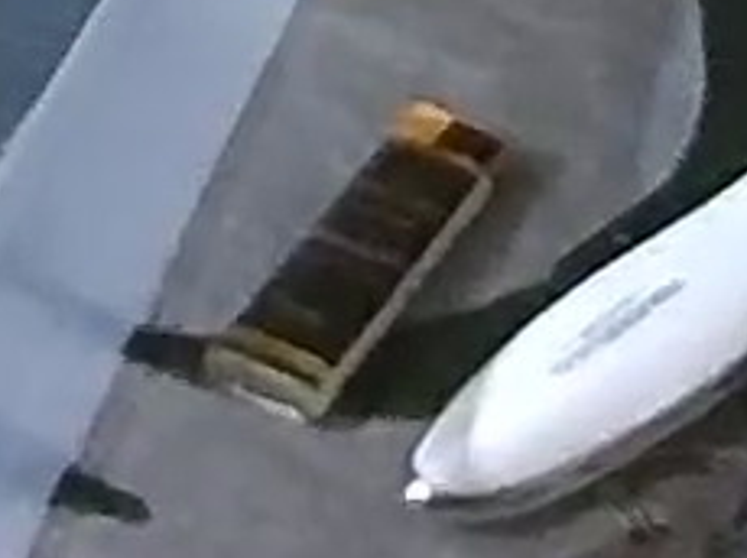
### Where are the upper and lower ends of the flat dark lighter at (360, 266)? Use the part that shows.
(481, 120) and (238, 410)

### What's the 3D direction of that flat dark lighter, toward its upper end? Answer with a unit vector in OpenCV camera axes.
[0.51, -0.65, 0.57]

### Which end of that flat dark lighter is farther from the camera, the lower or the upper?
upper

